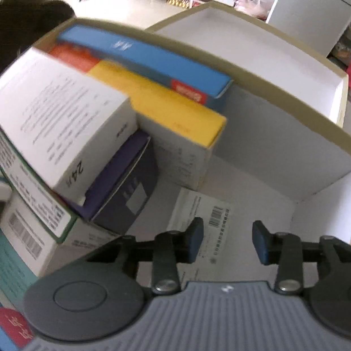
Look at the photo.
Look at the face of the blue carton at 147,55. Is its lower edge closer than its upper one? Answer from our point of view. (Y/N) Y
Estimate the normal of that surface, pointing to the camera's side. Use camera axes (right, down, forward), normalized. x=0.02, y=-0.39, z=-0.92
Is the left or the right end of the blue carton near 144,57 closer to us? Right
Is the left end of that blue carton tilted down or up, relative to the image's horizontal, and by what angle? 21 deg up
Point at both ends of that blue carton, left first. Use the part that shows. 60,30 and 228,95
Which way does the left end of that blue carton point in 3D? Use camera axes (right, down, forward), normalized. x=-0.85, y=-0.49, z=0.18
